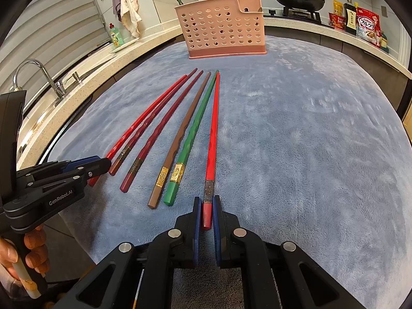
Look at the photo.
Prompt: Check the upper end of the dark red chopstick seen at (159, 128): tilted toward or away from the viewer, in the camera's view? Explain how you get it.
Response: Ends: upper (202, 70); lower (122, 191)
Axis, lower to upper (right, down, forward): (0.32, -0.79, 0.53)
Result: Away from the viewer.

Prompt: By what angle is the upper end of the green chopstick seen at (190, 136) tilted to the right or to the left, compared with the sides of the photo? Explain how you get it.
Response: Ends: upper (218, 70); lower (166, 205)
Result: To the right by 21 degrees.

